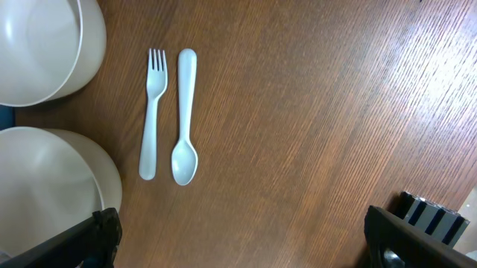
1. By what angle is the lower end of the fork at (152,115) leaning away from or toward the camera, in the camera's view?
8 degrees away
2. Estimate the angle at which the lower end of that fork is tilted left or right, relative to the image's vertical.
6 degrees left
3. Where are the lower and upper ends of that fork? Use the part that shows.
(146,179) and (158,49)
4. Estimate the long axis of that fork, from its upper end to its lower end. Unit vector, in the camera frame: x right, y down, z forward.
(-0.15, 0.98, 0.16)
